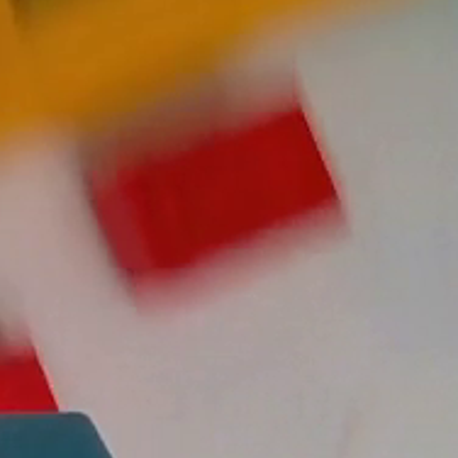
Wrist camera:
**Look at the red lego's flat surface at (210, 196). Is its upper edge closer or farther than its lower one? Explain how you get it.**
Normal (right, down, forward): (0.43, -0.12, -0.90)
Result: Farther

